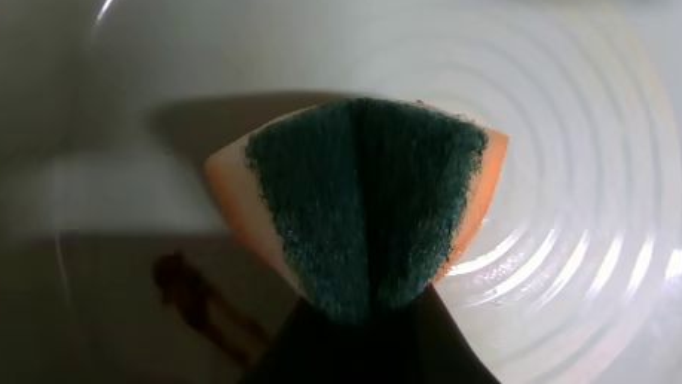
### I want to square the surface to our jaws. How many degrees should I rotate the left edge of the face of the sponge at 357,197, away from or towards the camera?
0°.

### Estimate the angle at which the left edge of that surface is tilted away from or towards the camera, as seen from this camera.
Away from the camera by 1°.

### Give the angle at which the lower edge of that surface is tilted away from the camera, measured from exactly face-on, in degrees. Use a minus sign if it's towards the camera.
-15

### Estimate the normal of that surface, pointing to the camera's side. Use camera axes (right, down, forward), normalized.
x=-0.05, y=-0.27, z=-0.96

